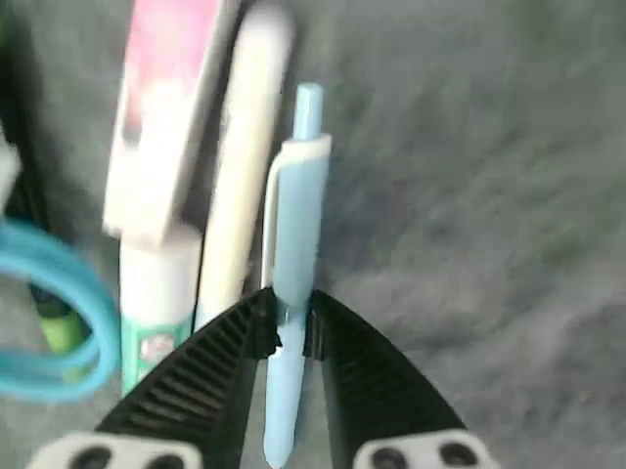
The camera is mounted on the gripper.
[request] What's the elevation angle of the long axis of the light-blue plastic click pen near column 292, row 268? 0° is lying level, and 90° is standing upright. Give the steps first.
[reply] Ends: upper column 306, row 82; lower column 276, row 468
Axis, lower to upper (right, down, forward): [0.09, -0.90, -0.42]
Up: [-0.07, 0.47, -0.88]
Result: 3°
